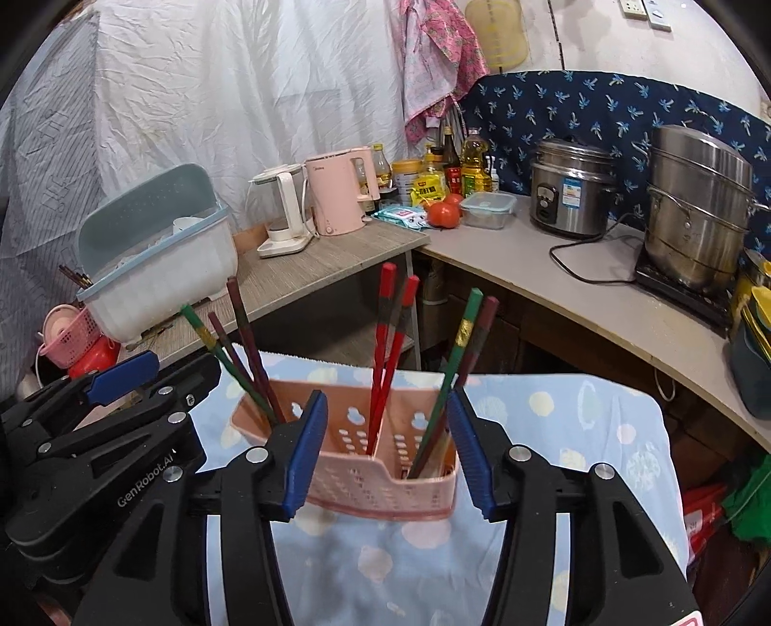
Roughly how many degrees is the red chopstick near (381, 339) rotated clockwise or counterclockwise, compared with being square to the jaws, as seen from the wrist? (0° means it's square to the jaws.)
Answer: 6° clockwise
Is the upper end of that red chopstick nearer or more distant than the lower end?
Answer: Nearer
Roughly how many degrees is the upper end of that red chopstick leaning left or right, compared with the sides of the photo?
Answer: 6° right
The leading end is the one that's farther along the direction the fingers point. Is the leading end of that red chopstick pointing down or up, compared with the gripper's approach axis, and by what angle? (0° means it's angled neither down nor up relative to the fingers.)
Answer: 75° down
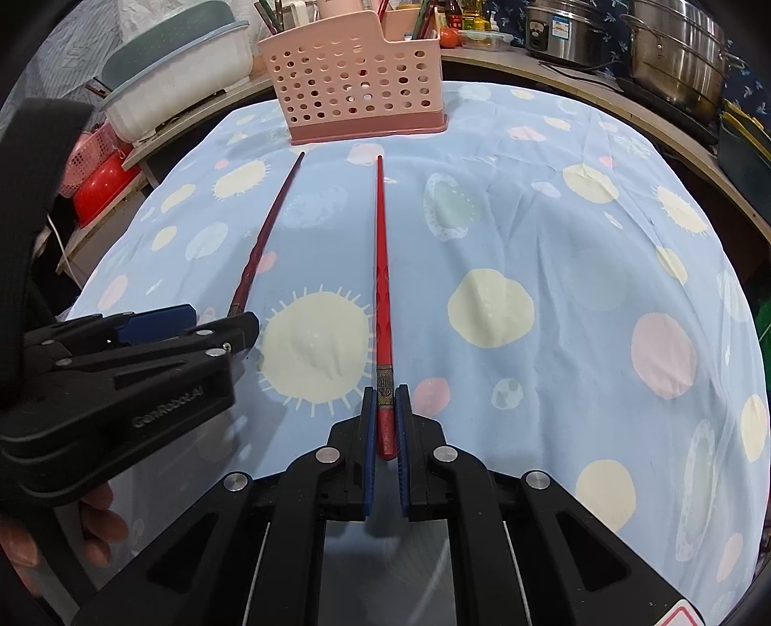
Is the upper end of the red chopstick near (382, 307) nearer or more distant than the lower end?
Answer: More distant
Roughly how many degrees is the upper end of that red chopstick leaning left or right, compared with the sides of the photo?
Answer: 1° left
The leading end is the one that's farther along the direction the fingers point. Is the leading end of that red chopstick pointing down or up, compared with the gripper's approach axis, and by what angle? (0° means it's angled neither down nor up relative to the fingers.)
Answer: 42° up
